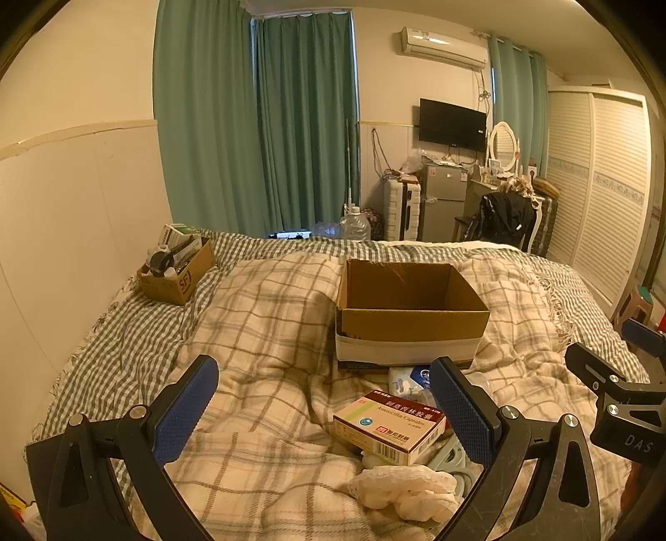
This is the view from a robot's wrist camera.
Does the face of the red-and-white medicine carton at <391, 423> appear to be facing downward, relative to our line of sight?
no

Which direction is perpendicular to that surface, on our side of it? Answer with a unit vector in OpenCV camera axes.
[-0.12, -0.99, -0.06]

